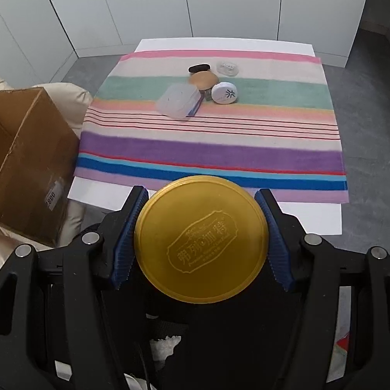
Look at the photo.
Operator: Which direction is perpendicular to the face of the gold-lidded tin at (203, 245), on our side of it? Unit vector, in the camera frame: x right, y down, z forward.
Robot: x=0.01, y=-0.02, z=-1.00
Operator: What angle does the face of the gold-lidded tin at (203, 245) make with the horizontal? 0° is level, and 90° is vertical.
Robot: 20°
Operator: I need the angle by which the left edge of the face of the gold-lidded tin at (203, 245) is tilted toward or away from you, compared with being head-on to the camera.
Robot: toward me by 3°
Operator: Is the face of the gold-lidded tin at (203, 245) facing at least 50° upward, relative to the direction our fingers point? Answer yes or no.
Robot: no
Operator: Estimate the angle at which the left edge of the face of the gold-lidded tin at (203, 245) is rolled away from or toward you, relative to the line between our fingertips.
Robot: toward me by 1°
